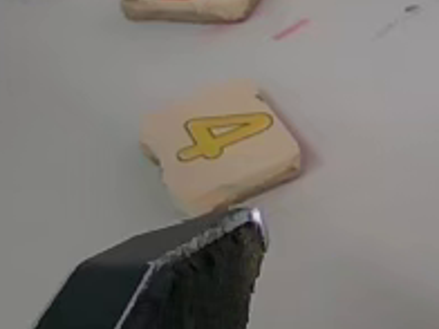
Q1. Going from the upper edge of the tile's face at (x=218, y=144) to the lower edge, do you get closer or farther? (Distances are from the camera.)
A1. closer

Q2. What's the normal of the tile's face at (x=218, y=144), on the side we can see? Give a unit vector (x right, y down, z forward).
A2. (-0.27, -0.76, -0.59)

